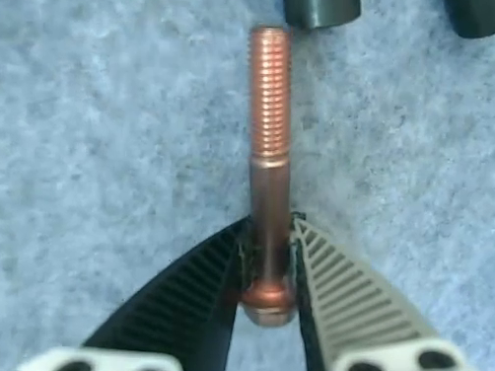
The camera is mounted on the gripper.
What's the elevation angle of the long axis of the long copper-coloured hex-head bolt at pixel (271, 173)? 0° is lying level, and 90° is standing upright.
6 degrees
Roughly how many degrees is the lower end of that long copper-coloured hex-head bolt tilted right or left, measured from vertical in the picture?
0 degrees
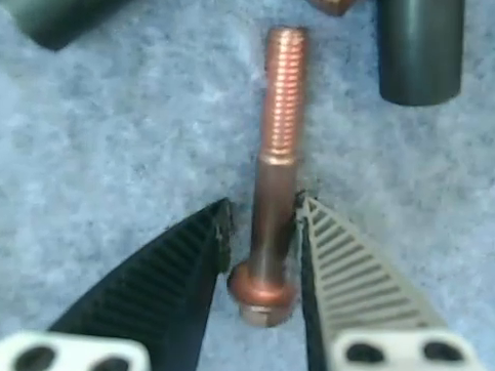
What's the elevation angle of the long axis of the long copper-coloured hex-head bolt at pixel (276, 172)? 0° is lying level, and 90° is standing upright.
8 degrees
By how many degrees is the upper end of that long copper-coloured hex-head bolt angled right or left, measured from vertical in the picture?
7 degrees right
